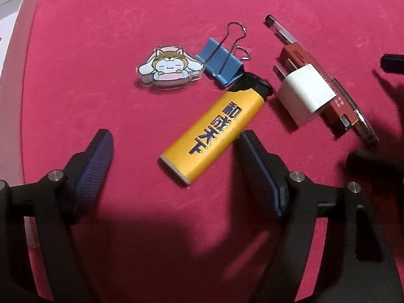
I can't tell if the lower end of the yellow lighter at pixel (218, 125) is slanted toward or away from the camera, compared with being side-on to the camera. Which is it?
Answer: Toward
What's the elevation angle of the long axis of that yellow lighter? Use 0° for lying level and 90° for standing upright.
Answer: 0 degrees
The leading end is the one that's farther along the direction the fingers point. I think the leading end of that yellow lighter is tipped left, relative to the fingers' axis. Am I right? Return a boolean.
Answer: False
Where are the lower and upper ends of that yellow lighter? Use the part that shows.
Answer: (174, 172) and (260, 76)
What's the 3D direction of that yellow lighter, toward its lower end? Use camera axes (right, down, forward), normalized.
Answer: (-0.66, 0.71, -0.25)
